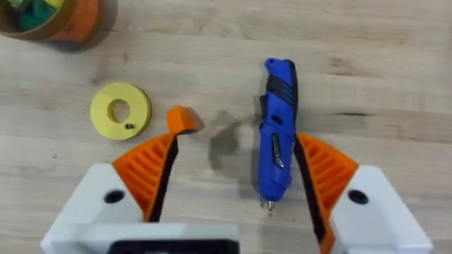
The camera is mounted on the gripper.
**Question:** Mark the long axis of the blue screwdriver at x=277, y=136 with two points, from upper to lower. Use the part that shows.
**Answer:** x=284, y=58 and x=270, y=215

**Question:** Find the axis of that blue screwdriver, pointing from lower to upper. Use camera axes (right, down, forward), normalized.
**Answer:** (0.10, -1.00, 0.03)

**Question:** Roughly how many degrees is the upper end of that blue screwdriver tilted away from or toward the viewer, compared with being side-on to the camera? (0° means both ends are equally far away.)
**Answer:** Away by 1 deg.

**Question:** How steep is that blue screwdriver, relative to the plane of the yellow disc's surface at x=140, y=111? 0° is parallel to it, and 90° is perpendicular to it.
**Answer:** 2 deg.

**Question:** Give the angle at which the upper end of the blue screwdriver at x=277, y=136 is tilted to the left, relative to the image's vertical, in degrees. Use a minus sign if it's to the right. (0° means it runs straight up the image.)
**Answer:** -5

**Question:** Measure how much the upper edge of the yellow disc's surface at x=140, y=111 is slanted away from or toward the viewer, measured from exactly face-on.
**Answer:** Away by 3 deg.

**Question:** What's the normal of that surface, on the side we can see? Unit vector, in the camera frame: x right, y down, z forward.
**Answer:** (-0.06, 0.01, -1.00)

